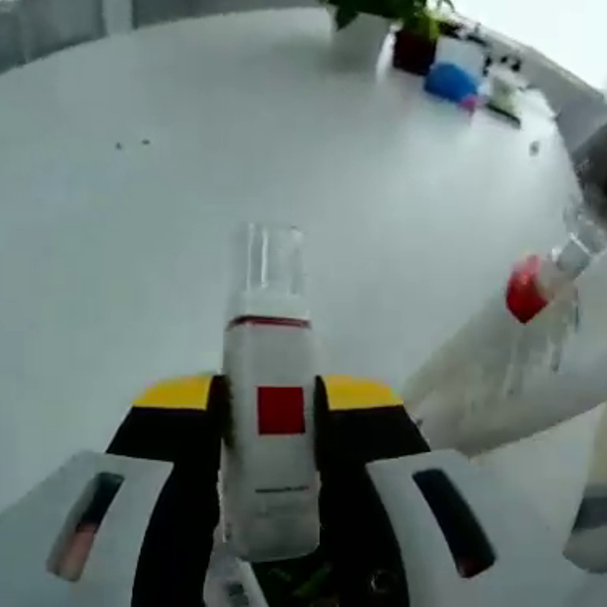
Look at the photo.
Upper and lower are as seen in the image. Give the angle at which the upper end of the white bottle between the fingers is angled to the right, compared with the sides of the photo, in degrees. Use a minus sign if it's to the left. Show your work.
Ends: upper column 264, row 223; lower column 277, row 560
Result: -2
